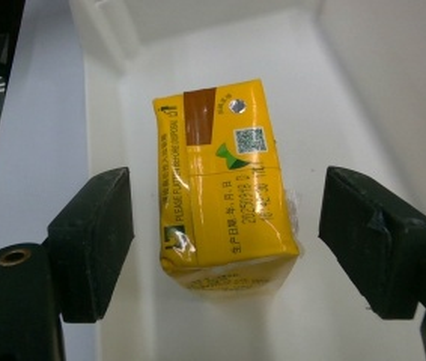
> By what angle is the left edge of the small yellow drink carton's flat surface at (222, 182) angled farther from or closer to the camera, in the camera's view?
6 degrees farther from the camera
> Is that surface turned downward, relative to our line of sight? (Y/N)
N
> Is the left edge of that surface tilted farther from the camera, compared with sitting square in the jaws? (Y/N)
Y
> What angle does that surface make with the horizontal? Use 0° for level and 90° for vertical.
4 degrees
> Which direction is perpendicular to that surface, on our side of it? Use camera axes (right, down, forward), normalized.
(-0.12, -0.38, -0.92)
